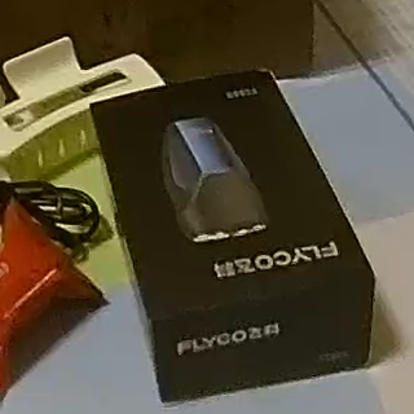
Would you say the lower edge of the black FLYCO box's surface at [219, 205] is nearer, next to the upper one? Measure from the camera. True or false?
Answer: true
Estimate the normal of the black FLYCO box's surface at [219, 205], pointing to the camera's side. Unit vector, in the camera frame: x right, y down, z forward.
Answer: (-0.04, -0.73, -0.68)
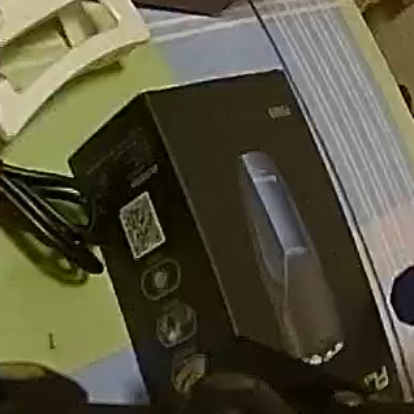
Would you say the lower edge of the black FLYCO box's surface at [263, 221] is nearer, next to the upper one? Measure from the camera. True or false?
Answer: true
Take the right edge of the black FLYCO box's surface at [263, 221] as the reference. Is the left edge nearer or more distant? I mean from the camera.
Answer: nearer
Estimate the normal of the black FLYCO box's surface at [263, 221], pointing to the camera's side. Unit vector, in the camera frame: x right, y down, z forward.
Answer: (0.65, -0.39, -0.65)
